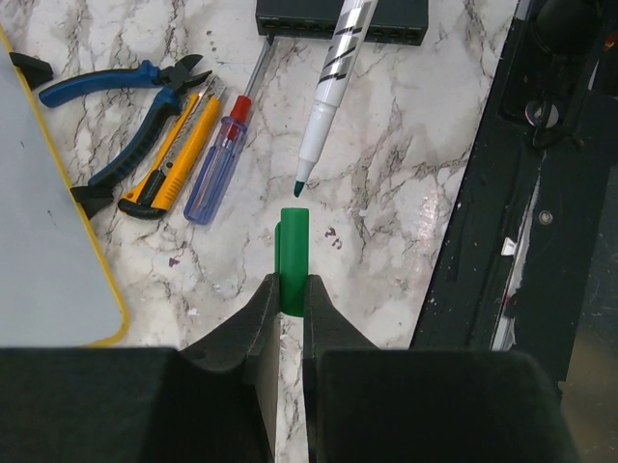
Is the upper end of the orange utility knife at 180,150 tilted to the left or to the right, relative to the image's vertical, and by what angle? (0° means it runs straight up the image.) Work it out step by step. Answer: Ends: upper 219,79; lower 141,221
Result: right by 29°
